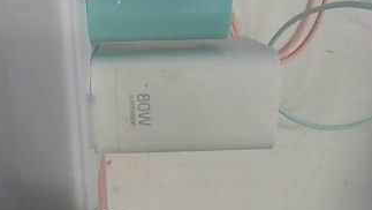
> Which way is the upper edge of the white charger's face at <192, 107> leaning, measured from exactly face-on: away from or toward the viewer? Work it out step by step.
Normal (right, down, forward): [0.26, 0.23, -0.94]
Result: Toward.
